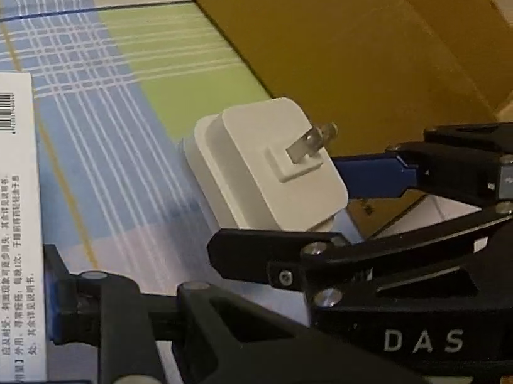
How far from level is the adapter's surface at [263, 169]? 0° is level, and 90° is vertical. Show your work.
Normal (right, down, forward): [0.63, -0.42, -0.65]
Up: [0.50, -0.47, -0.73]
Result: 9 degrees.
